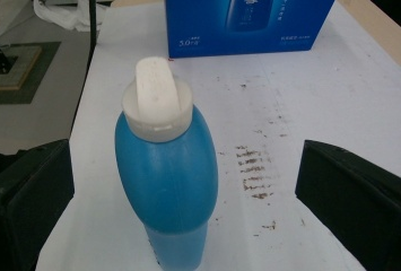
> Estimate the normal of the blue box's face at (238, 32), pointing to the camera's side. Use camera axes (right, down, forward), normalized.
(0.09, 0.79, -0.61)
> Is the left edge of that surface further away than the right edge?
No
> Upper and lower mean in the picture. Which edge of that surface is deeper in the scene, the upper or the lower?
Lower
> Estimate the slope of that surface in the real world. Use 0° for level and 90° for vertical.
89°
